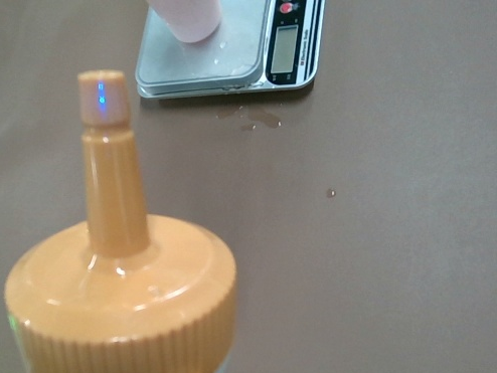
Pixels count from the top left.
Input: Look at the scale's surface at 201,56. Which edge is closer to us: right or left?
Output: Right.
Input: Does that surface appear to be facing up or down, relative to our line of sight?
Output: Up.
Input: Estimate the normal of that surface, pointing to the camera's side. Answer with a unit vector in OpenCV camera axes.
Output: [-0.21, -0.34, -0.92]
